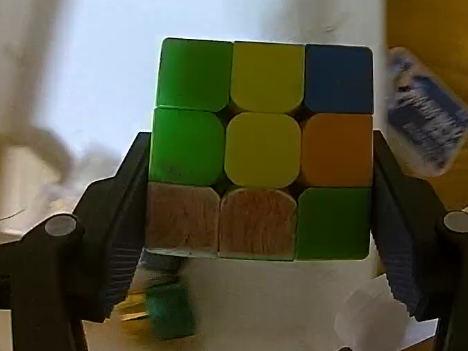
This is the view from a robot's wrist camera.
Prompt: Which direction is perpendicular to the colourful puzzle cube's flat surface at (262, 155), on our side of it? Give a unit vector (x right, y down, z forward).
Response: [0.01, 0.12, -0.99]

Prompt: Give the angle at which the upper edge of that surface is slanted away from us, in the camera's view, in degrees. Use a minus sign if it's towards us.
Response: -4

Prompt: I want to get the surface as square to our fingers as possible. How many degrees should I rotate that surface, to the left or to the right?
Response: turn it 3 degrees left

